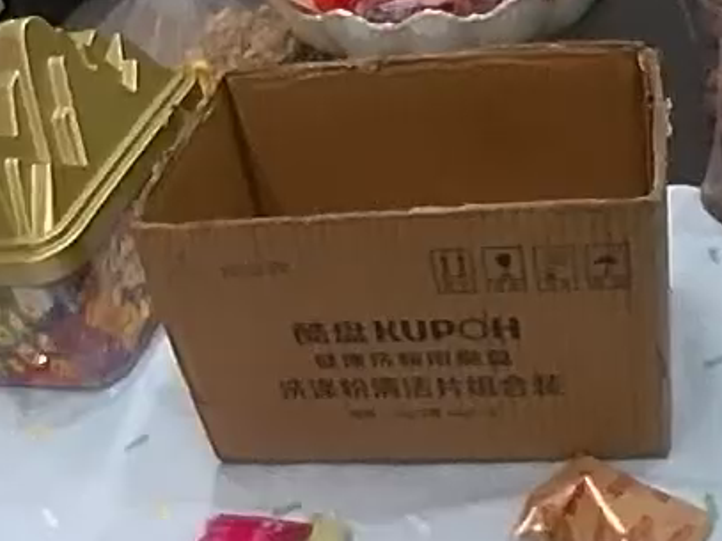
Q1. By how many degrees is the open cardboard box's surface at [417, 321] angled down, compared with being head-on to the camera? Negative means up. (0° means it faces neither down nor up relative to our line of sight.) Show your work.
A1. Normal (right, down, forward): x=-0.20, y=0.63, z=-0.75
Result: 42

